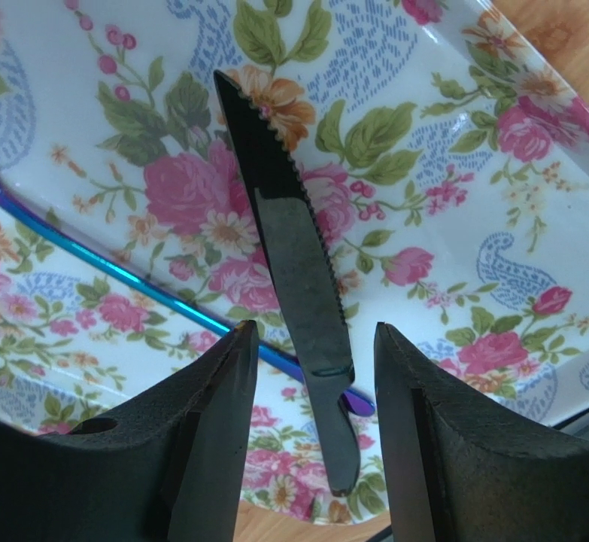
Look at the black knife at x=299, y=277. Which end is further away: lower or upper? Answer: lower
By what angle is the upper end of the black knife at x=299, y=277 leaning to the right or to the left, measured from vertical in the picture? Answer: left by 15 degrees
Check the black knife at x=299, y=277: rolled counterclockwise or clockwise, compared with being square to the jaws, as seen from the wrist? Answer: CCW
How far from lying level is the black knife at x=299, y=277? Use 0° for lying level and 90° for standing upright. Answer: 2 degrees
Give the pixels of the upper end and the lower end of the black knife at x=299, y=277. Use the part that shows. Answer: x=241, y=64 and x=358, y=489
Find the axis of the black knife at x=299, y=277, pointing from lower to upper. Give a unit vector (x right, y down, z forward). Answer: (-0.21, -0.77, -0.61)
